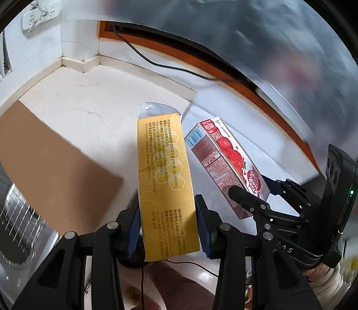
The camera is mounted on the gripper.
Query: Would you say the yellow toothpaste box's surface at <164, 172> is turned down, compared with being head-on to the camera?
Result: No.
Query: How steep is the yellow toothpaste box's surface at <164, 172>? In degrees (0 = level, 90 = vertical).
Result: 15°.
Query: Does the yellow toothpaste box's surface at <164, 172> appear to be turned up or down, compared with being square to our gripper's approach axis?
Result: Up.
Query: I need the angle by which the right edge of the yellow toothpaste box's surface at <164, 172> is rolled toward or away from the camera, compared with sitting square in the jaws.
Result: Away by 3°.
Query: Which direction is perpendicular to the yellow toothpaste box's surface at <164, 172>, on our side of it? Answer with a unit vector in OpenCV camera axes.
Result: (0.15, -0.35, -0.92)
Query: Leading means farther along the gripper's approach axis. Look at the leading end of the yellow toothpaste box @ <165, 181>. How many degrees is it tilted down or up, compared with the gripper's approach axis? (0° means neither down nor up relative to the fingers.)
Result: Up by 58°.
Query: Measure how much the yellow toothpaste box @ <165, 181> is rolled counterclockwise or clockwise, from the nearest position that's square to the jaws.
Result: Counterclockwise by 6°.
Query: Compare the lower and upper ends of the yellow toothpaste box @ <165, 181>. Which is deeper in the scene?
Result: Upper.
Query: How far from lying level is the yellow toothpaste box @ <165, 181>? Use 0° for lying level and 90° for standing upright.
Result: 11°.
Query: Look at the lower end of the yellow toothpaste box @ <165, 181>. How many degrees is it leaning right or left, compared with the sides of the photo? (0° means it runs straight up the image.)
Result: Right by 5°.
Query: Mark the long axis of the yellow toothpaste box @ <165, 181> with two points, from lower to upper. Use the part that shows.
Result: <171, 260> and <159, 101>
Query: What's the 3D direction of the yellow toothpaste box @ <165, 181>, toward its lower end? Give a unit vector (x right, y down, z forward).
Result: (0.10, 0.94, -0.32)
